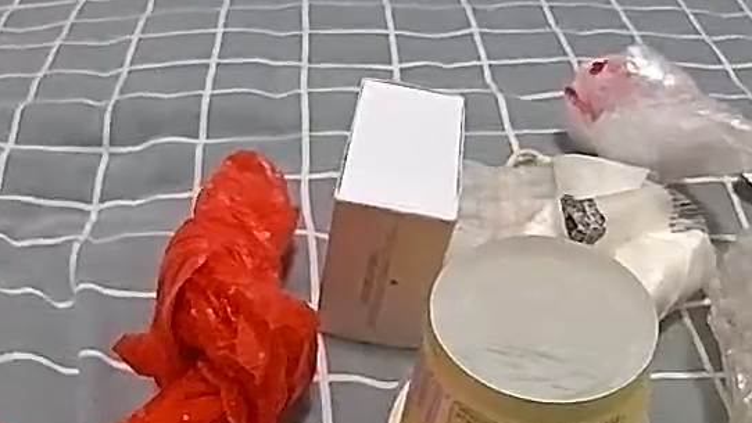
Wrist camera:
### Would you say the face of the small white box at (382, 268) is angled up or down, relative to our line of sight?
Down

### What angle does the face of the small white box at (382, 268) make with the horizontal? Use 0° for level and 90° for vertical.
89 degrees

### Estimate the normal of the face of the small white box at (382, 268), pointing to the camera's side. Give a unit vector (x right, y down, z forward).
(-0.12, 0.64, -0.76)

